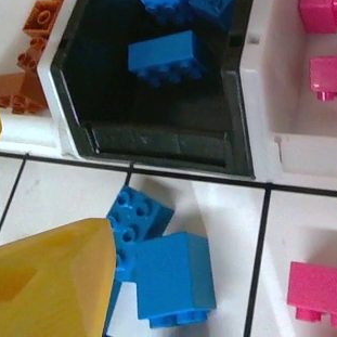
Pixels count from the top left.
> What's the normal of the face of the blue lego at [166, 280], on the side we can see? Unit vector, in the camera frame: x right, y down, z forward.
[-0.46, -0.28, -0.85]
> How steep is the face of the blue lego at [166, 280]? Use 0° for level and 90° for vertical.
1°
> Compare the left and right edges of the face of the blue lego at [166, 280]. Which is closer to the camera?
right
